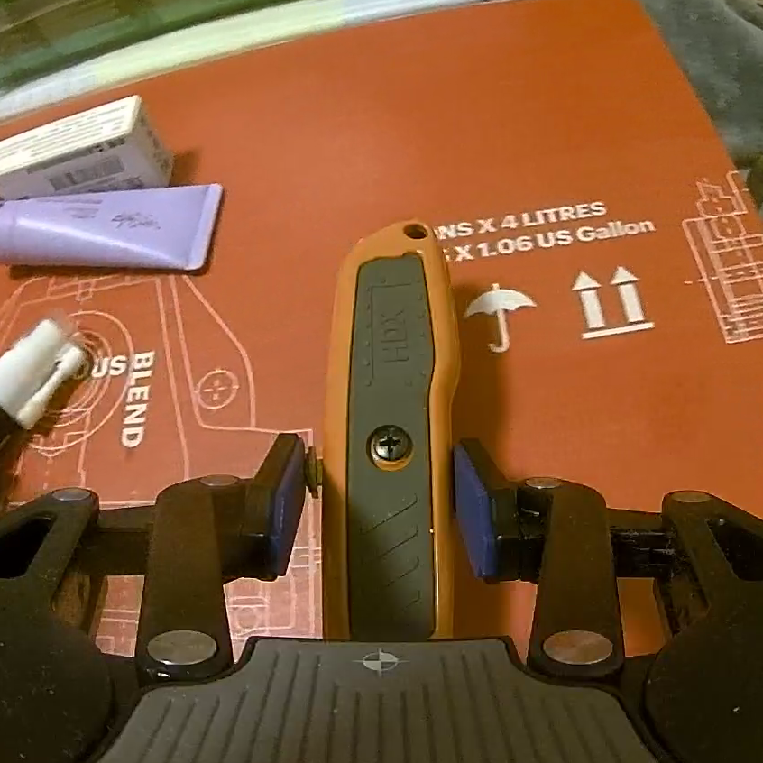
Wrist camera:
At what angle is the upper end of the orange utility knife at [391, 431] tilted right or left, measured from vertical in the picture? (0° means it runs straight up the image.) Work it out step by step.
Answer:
Ends: upper [394, 221]; lower [387, 640]
Result: Right by 1 deg
